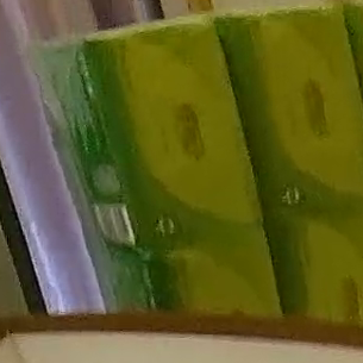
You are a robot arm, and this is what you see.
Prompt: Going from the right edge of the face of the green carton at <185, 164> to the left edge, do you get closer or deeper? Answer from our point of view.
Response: closer

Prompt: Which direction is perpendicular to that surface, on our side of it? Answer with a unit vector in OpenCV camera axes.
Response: x=0.44, y=0.09, z=-0.90

